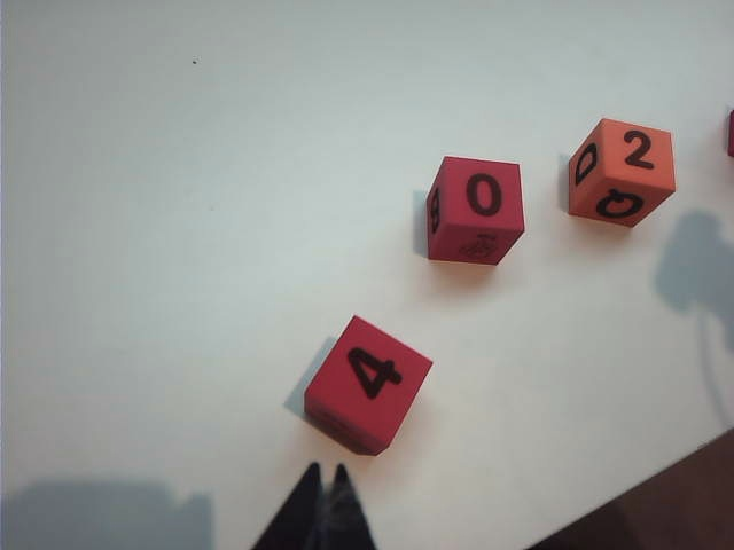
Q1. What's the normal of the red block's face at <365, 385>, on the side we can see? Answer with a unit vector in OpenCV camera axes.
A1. x=0.12, y=-0.40, z=-0.91

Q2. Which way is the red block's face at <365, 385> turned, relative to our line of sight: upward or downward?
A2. Upward.

